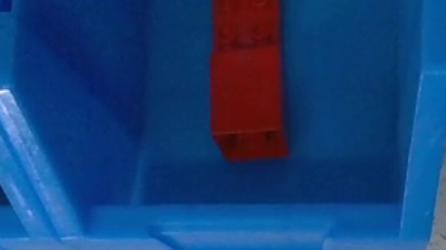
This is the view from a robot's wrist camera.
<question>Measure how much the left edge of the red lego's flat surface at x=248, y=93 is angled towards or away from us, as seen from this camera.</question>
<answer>10° away from us</answer>
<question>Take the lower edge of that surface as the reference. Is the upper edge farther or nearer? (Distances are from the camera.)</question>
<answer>Farther</answer>
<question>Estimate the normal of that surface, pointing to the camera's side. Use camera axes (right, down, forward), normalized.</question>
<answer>[-0.19, -0.43, -0.88]</answer>
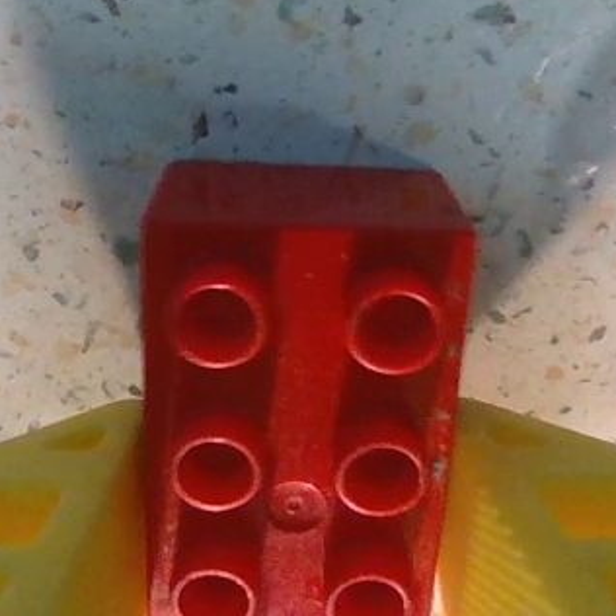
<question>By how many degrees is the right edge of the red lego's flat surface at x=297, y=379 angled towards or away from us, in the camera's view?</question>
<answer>2° away from us</answer>
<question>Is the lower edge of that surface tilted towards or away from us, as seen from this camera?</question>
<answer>Away from us</answer>
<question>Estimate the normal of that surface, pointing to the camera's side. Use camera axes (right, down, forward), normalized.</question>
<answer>[0.04, 0.43, -0.90]</answer>
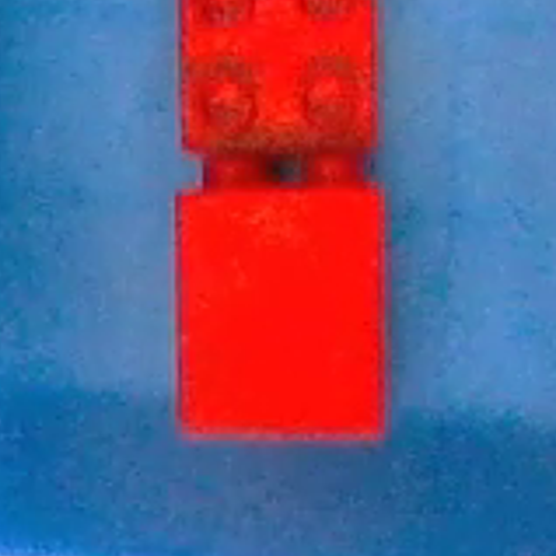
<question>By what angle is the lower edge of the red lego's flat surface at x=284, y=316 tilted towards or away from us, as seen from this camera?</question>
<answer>5° away from us</answer>
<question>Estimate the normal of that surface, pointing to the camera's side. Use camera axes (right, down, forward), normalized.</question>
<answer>[-0.06, 0.05, -1.00]</answer>
